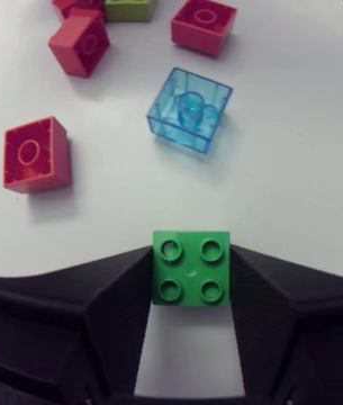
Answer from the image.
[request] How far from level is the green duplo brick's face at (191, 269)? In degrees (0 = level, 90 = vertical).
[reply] 5 degrees
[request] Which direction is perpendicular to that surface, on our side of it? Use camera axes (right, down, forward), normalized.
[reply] x=-0.07, y=-0.08, z=-0.99
